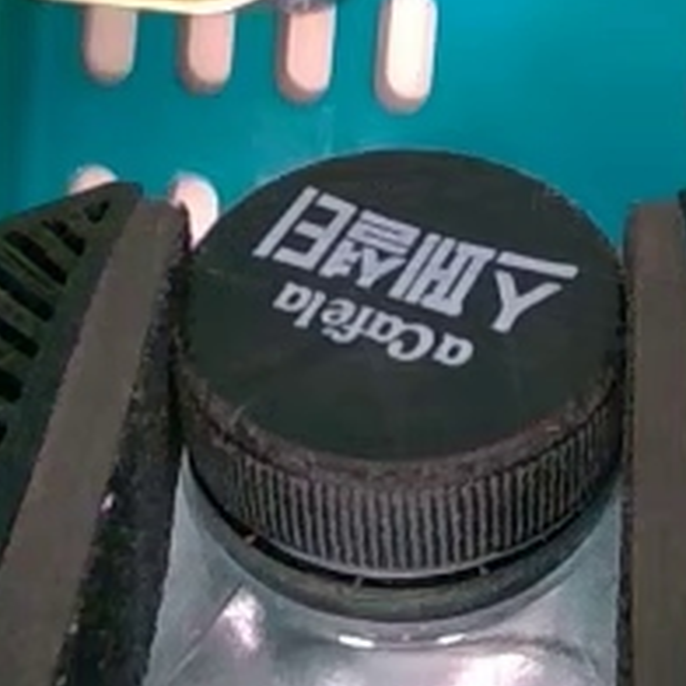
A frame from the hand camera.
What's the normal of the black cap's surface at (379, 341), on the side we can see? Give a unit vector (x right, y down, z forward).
(-0.09, -0.65, -0.75)
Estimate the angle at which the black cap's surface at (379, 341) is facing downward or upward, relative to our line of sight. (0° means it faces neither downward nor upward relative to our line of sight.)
41° up.
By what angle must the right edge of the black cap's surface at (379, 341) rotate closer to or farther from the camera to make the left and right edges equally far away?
Turn it 5° farther from the camera.
